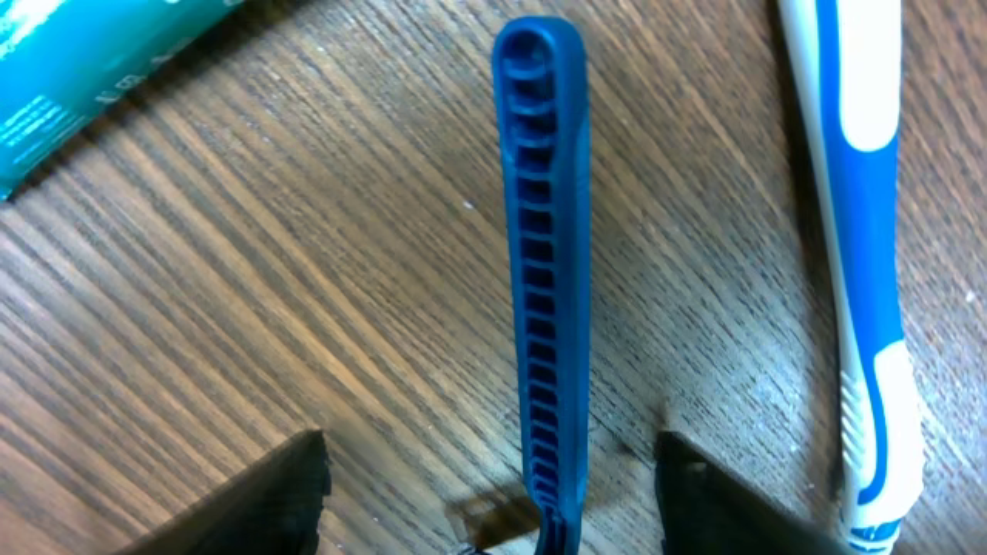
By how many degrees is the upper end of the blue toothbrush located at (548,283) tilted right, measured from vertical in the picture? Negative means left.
-1
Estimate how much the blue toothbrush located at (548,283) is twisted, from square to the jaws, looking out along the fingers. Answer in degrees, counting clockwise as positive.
-5
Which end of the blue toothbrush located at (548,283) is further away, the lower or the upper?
Lower
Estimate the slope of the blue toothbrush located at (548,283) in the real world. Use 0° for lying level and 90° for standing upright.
3 degrees
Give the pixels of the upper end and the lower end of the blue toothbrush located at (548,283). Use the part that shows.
(541,16) and (554,554)
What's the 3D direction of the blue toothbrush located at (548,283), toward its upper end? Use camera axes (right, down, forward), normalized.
[-0.07, -0.89, -0.45]
